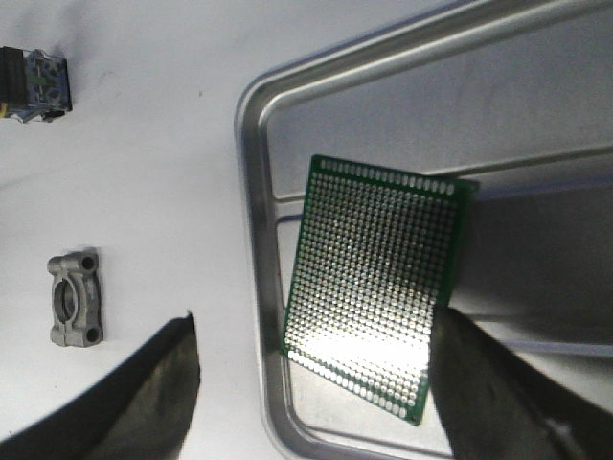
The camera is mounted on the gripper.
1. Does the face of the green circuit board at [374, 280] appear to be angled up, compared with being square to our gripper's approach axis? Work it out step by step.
Normal (right, down, forward): [-0.60, 0.05, -0.80]
Fingers: [0.00, -0.37, 0.93]
Result: Yes.
